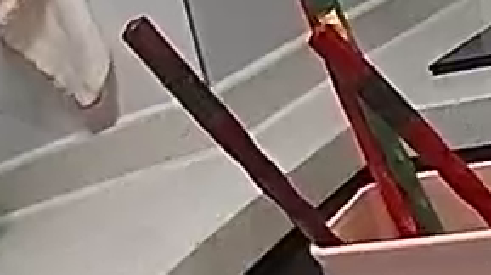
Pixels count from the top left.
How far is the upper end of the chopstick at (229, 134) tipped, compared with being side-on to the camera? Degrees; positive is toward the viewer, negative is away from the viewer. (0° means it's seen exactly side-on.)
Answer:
16
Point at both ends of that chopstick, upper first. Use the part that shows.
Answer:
(129, 21) and (333, 247)
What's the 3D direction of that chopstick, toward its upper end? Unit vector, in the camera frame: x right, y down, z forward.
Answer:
x=-0.65, y=-0.70, z=-0.29
